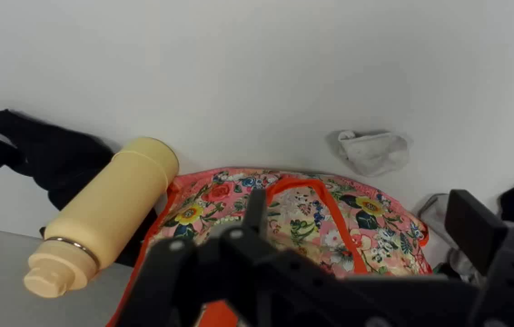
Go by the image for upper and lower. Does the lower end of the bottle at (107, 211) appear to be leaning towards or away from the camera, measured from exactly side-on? Towards the camera.
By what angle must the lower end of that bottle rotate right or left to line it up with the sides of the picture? Turn it right by 39 degrees.
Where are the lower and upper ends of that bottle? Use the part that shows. (39, 296) and (162, 141)
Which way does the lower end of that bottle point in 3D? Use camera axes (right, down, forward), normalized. (-0.26, 0.64, -0.72)
